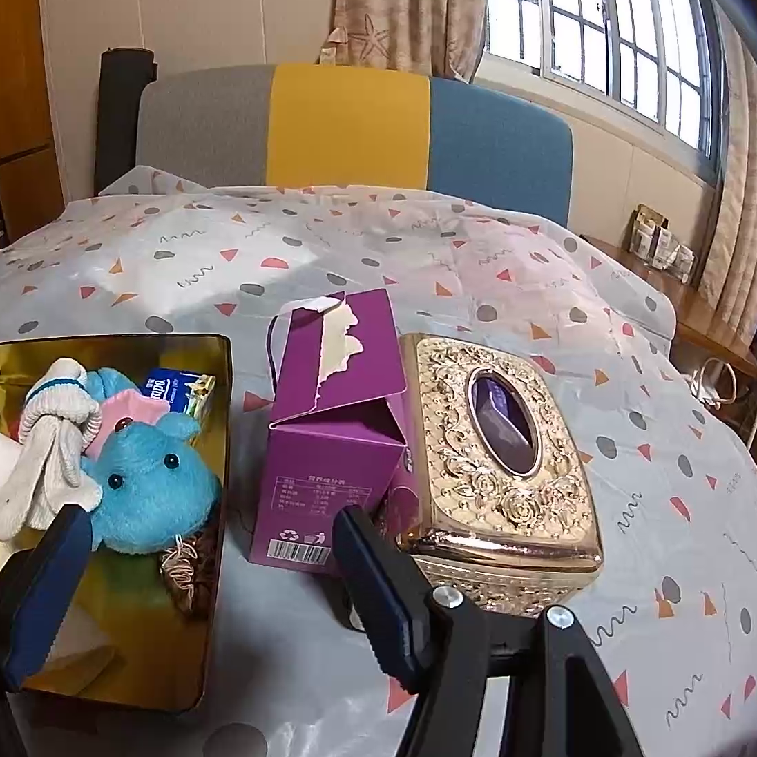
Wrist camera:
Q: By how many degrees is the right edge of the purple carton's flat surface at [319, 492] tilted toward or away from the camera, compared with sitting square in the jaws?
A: Toward by 13°.
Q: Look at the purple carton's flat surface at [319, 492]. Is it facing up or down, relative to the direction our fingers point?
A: Down.
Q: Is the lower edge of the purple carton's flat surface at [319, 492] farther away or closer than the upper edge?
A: Farther away.
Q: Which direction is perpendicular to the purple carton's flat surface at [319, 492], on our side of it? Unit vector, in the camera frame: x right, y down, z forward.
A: x=0.09, y=0.59, z=-0.81
